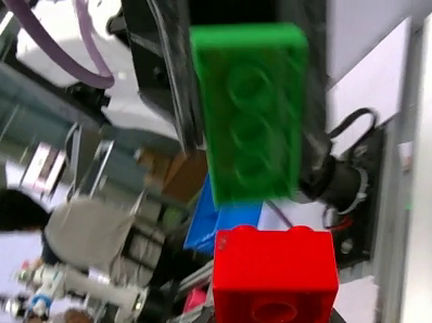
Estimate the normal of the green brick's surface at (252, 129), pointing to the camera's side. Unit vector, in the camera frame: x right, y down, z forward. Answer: x=0.02, y=0.59, z=-0.81
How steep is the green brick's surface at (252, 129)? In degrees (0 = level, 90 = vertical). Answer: 84°
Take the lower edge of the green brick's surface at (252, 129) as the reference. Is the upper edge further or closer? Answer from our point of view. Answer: Closer
